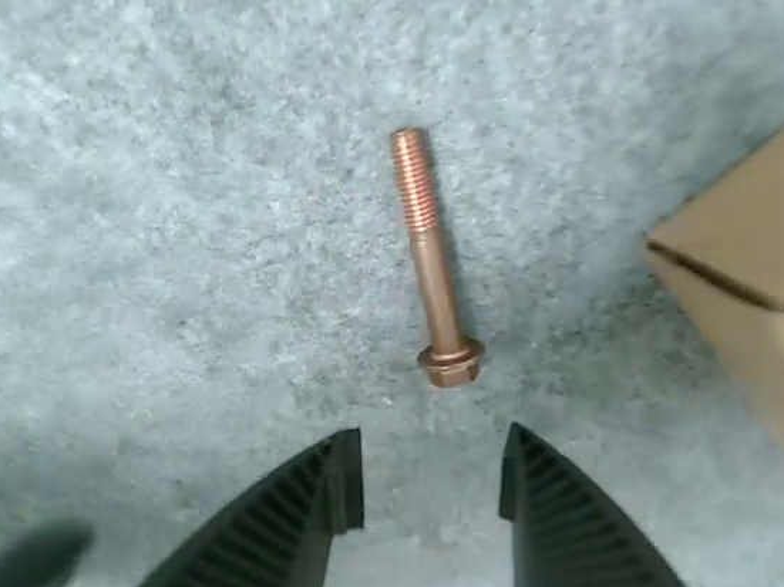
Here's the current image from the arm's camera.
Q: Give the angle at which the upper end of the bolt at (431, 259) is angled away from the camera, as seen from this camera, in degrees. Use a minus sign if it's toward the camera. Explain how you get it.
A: Ends: upper (402, 128); lower (458, 384)
Axis, lower to upper (right, down, forward): [-0.23, -0.92, -0.31]
Result: -17
